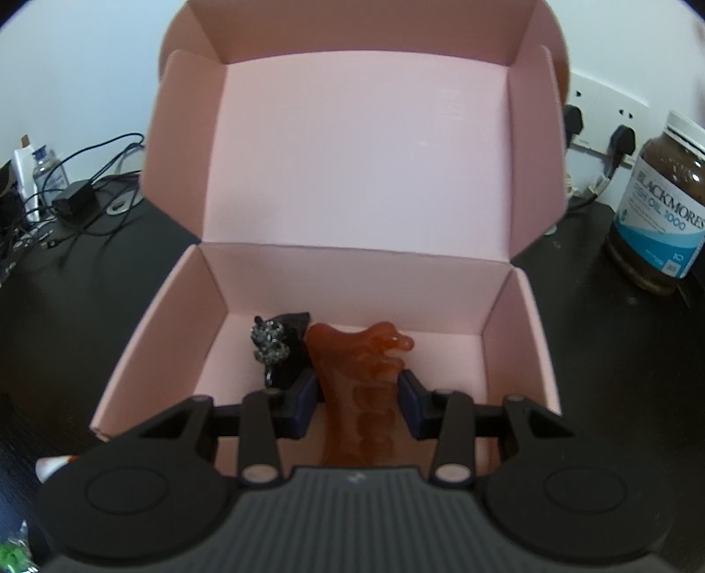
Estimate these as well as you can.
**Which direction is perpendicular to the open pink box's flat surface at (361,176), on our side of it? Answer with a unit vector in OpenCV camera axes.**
x=-0.13, y=0.16, z=-0.98

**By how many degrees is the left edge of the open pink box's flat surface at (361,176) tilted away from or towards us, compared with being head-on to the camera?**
6° away from us

